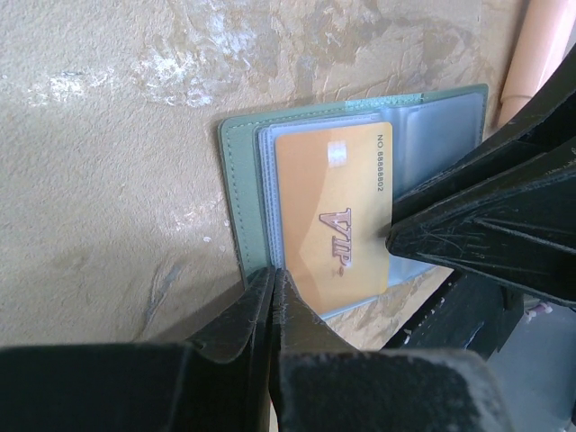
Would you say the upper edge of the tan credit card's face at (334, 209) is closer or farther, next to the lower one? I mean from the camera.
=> Closer.
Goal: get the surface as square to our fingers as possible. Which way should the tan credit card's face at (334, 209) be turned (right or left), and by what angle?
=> Turn it 24° left.
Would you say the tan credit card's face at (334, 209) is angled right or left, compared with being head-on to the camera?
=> Right.
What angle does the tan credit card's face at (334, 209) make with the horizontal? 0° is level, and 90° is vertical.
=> 18°.
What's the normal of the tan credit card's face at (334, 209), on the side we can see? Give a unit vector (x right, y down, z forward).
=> x=0.36, y=0.28, z=-0.89
